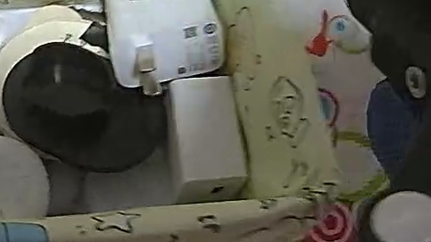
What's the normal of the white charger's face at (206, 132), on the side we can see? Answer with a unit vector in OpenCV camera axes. (0.12, -0.38, -0.92)
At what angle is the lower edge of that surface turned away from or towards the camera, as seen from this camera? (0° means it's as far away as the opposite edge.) 21° towards.
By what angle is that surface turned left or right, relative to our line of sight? 6° right.
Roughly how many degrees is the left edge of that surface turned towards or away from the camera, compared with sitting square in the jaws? 1° away.
